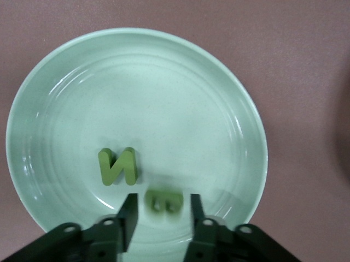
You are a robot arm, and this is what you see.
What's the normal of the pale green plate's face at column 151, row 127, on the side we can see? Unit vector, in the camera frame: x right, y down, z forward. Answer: (-0.07, 0.26, -0.96)
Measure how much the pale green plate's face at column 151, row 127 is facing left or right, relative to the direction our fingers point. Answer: 4 degrees left
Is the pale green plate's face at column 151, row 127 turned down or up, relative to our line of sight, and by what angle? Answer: 14 degrees down
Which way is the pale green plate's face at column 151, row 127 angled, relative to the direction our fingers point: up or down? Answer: down
